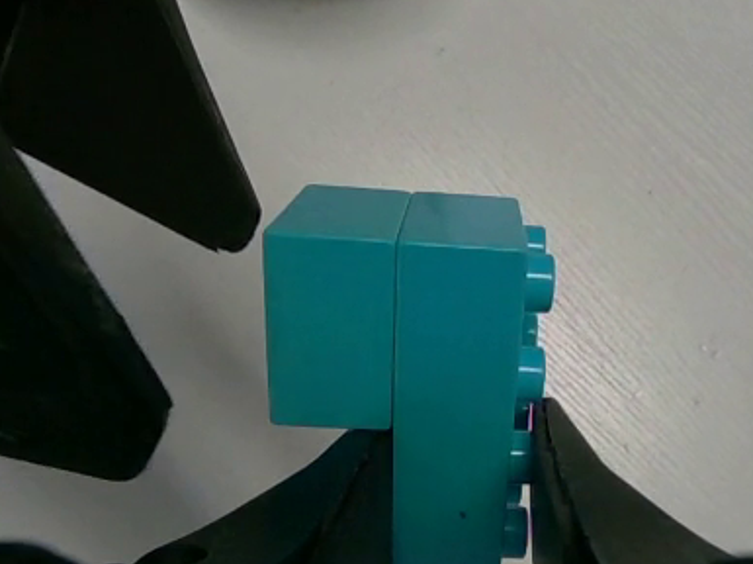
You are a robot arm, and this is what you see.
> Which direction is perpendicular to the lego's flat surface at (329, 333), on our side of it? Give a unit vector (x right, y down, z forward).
[-0.08, 0.31, -0.95]
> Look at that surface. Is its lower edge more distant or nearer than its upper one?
More distant
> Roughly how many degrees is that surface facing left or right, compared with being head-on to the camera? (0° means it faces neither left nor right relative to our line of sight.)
8 deg left
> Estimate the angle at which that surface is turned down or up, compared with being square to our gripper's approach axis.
29 deg up
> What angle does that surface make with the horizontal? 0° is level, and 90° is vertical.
32 deg
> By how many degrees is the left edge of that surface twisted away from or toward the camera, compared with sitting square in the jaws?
4 deg toward
